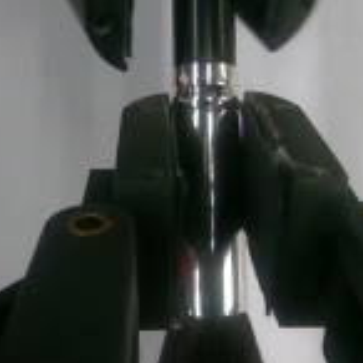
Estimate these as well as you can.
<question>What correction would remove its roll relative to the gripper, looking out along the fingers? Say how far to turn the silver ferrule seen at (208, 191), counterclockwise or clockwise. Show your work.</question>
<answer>Ends: upper (208, 63); lower (207, 322)
Axis, lower to upper (right, down, forward): (0.00, -0.99, -0.15)
Fingers: (-0.03, -0.35, 0.94)
Result: turn it clockwise by 1°</answer>
